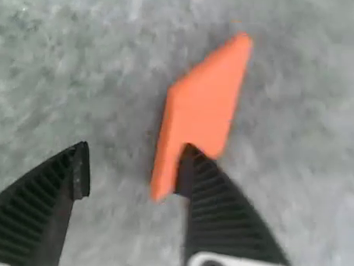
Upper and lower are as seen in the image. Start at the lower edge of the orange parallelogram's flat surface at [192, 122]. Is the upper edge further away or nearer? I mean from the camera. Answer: Nearer.
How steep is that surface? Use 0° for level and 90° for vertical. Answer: 10°.
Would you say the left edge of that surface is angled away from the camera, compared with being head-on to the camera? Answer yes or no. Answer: No.
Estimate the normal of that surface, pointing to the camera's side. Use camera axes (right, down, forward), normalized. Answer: [0.47, 0.48, -0.74]
